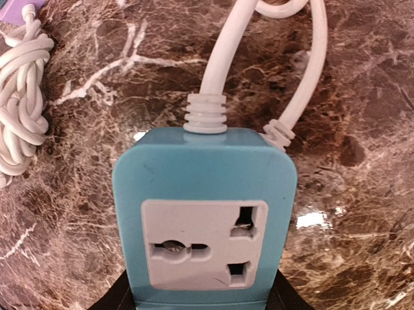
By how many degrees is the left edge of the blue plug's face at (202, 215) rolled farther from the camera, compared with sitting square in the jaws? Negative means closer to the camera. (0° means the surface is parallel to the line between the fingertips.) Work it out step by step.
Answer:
Normal (right, down, forward): x=0.04, y=0.19, z=-0.98
Line between the fingertips: x=1.00, y=-0.01, z=0.02
Result: -1
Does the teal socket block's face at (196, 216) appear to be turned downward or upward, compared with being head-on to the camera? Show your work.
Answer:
Normal (right, down, forward): x=0.04, y=0.19, z=-0.98
Result: Downward
